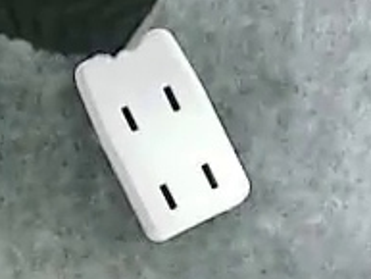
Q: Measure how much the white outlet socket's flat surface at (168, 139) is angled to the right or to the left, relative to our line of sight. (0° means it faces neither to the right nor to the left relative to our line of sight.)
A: 3° right.
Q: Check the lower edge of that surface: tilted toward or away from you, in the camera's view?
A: Toward.
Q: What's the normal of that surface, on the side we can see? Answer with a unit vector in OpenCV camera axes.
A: [0.06, -0.16, -0.99]
